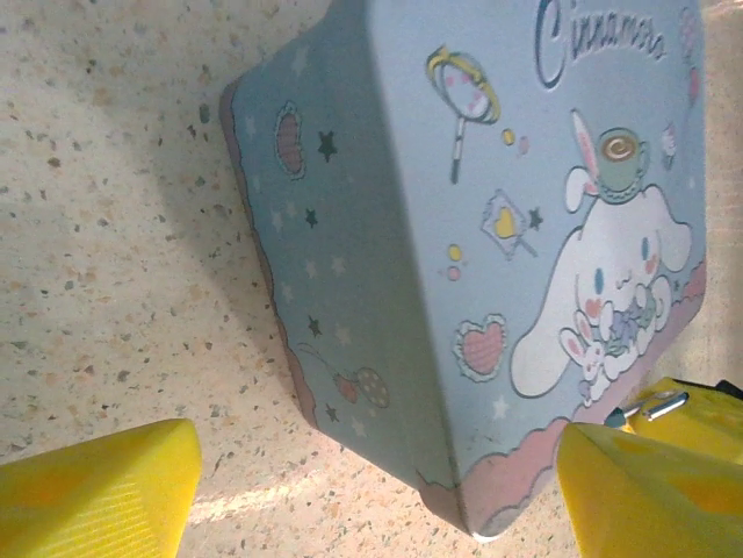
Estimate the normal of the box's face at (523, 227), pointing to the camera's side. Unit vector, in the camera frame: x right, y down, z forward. [0.62, 0.07, -0.78]
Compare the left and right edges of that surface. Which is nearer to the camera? The left edge
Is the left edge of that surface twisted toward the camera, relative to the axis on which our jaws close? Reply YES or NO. YES
